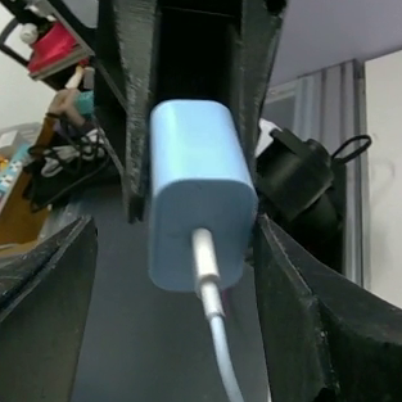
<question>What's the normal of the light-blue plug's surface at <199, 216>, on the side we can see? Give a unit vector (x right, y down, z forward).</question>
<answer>x=0.07, y=0.60, z=-0.79</answer>
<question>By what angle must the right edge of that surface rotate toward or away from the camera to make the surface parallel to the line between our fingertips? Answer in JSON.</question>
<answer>{"turn": "toward", "degrees": 4}</answer>
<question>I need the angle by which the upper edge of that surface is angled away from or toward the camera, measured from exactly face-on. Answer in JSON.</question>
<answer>{"direction": "toward", "degrees": 39}</answer>
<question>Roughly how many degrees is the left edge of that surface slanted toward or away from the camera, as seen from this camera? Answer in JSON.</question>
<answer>{"direction": "toward", "degrees": 5}</answer>
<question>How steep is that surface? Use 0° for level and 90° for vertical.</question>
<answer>82°</answer>
